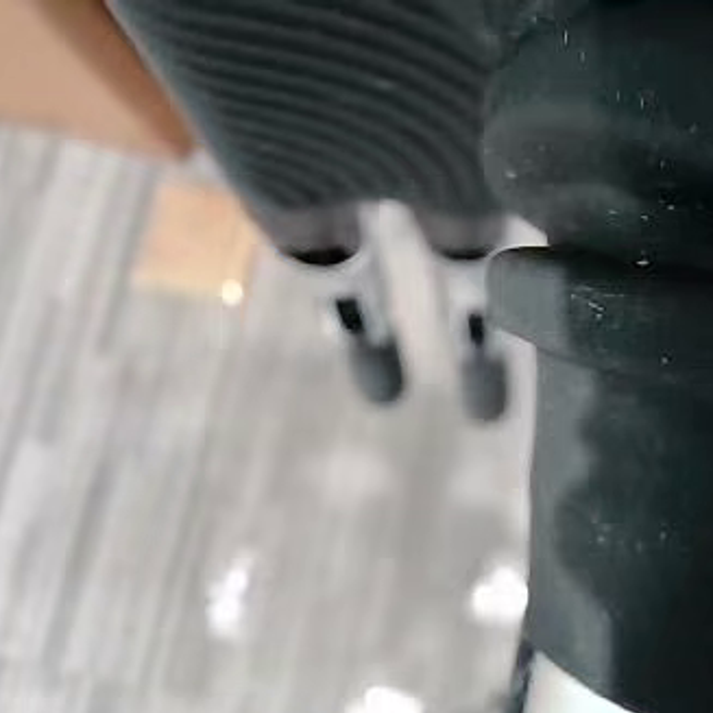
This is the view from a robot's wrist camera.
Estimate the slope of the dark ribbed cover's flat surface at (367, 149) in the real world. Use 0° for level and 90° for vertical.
88°
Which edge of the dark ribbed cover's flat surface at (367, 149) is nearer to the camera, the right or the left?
right
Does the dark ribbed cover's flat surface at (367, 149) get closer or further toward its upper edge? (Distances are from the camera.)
closer
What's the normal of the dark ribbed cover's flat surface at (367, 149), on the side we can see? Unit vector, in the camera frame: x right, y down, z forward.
(-0.11, 0.93, -0.36)
